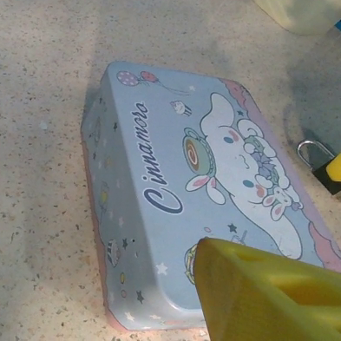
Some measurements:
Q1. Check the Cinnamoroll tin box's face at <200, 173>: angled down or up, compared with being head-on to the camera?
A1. up

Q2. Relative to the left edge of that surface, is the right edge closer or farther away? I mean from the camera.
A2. farther away

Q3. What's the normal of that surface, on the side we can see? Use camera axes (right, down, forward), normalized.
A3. (0.49, -0.52, -0.70)

